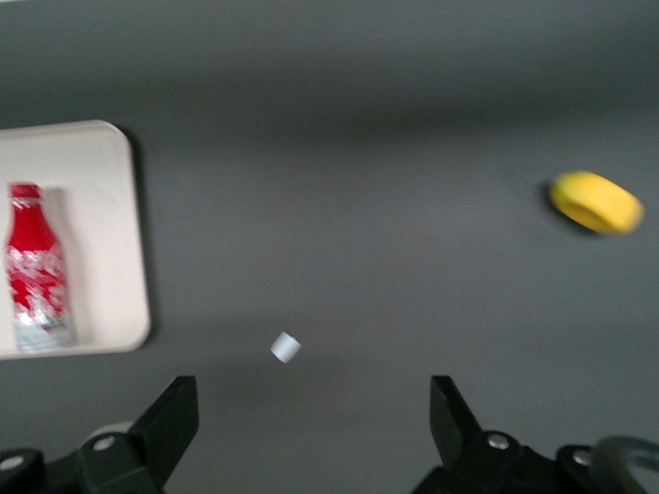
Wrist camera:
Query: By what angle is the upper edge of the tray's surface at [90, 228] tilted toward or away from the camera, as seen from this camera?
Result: 0°
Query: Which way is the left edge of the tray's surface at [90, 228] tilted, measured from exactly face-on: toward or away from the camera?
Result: away
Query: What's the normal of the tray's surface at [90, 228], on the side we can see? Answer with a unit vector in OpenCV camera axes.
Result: (-0.07, 0.04, -1.00)
